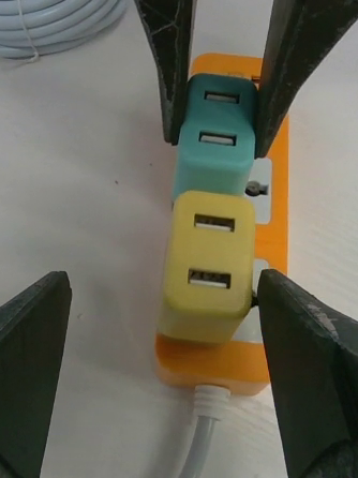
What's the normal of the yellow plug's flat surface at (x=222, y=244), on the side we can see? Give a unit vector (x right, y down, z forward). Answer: [0.02, -0.32, -0.95]
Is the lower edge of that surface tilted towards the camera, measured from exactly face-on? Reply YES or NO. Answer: YES
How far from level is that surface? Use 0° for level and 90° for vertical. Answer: 6°
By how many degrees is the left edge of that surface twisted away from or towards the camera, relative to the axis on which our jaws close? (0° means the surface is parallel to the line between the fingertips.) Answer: 0°
